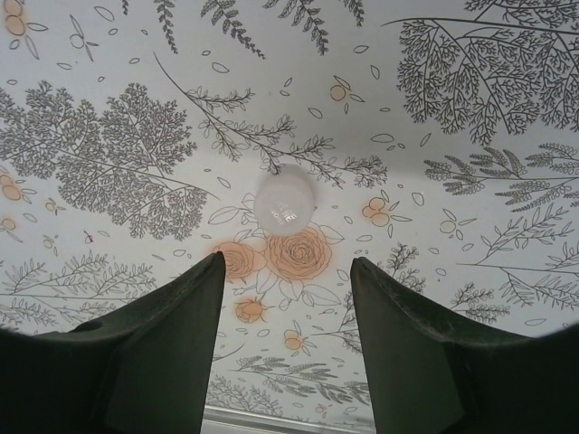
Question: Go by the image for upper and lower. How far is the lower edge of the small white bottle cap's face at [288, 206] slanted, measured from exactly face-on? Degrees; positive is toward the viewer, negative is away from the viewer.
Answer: 0

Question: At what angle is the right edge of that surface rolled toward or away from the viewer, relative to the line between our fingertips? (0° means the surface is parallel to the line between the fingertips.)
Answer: 2 degrees toward

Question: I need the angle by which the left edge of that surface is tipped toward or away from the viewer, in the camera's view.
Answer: 3 degrees away

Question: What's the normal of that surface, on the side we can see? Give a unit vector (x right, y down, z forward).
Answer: x=-0.05, y=0.04, z=-1.00

